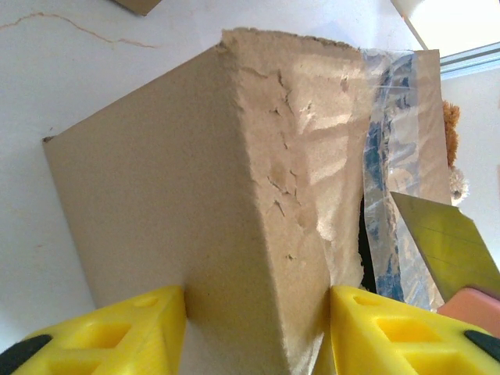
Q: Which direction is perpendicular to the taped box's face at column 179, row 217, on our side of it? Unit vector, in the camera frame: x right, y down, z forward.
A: x=-0.66, y=0.24, z=-0.71
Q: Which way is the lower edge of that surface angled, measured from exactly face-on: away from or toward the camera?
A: away
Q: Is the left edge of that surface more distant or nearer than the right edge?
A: more distant
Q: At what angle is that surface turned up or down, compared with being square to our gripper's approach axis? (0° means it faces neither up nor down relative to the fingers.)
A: 8° up
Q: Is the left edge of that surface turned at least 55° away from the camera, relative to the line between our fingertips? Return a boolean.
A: false
